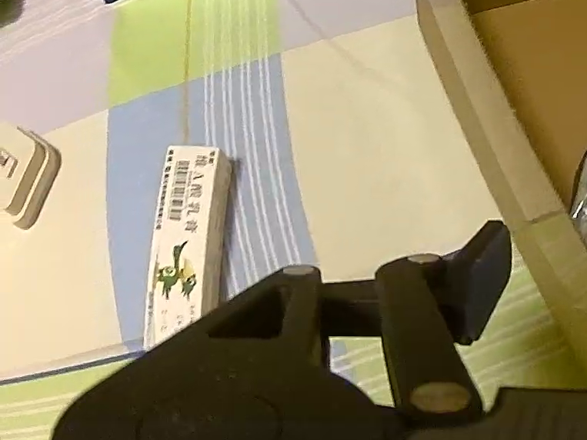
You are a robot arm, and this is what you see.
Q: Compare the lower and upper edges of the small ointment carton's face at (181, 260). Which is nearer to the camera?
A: the lower edge
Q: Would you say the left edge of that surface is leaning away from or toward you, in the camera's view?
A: away from me
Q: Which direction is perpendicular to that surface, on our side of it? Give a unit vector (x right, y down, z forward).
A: [-0.23, -0.33, -0.92]
